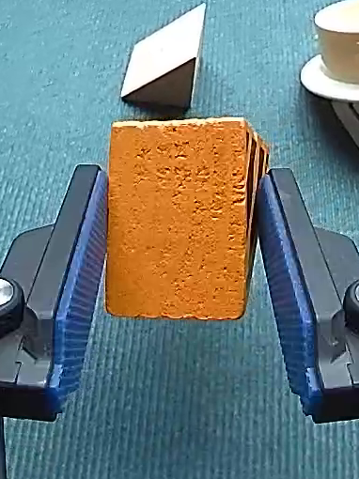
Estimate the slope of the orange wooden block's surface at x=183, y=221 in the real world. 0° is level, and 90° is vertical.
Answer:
36 degrees
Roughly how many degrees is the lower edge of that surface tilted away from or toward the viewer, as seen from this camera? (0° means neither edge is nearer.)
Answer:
away by 5 degrees
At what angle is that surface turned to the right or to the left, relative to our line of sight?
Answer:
left by 11 degrees
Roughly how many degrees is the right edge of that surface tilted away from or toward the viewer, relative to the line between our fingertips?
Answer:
toward by 12 degrees
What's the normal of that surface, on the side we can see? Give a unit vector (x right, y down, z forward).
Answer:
[-0.19, 0.12, -0.97]
